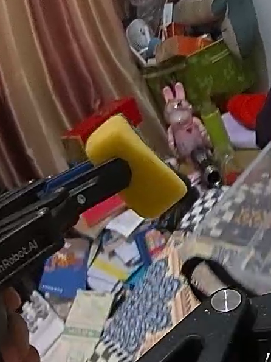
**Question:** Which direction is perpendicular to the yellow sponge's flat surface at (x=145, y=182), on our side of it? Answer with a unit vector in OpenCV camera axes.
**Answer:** (0.11, 0.41, -0.91)

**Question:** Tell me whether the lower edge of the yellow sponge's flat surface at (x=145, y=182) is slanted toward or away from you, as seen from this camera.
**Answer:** away

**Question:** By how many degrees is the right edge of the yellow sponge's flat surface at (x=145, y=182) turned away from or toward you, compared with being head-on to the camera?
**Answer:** 9 degrees away

